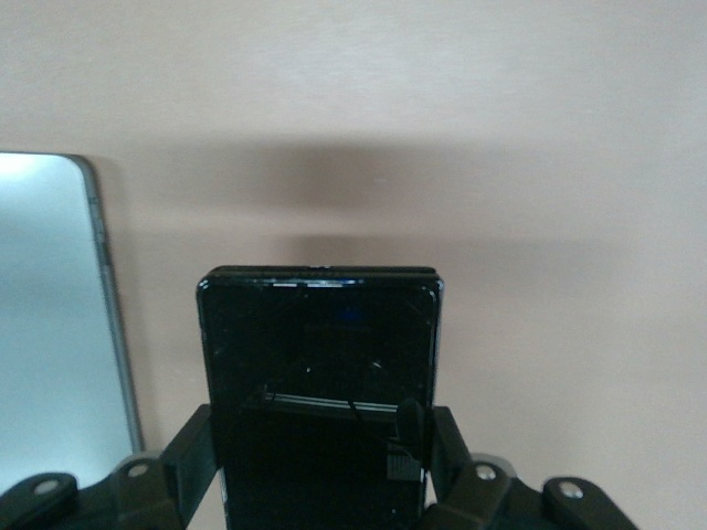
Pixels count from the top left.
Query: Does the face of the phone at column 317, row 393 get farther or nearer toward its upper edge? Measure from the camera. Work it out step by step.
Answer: Normal (right, down, forward): [-0.06, 0.28, -0.96]
Result: Nearer
